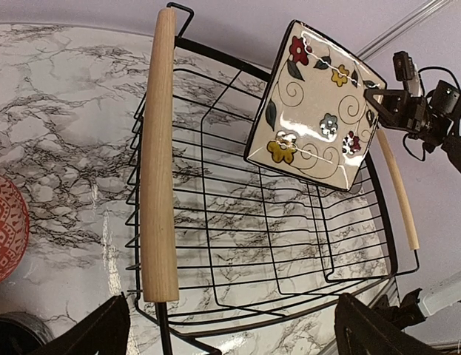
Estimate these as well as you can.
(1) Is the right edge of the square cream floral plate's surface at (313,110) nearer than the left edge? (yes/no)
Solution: no
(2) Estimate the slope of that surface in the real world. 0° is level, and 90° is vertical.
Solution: 43 deg
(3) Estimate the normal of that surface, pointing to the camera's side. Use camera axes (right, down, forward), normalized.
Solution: (0.28, 0.26, -0.92)
